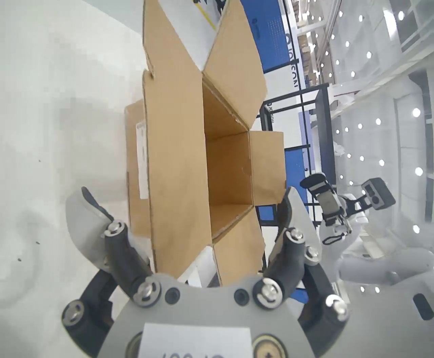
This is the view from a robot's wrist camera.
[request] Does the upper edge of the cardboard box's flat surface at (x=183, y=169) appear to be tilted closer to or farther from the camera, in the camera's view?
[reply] Farther.
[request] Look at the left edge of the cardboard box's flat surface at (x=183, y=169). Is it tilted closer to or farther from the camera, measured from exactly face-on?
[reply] Closer.
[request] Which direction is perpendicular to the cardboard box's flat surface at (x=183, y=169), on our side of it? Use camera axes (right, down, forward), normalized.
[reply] (0.93, -0.08, -0.37)
